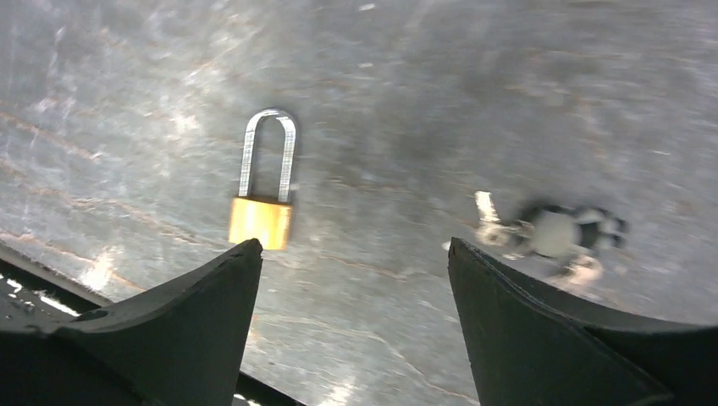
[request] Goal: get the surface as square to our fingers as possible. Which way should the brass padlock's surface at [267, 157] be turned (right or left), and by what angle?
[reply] Turn it 3 degrees left
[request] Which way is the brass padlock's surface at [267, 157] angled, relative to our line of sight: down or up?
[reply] Down
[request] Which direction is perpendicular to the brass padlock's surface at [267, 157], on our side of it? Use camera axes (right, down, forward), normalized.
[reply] (0.05, 0.33, -0.94)
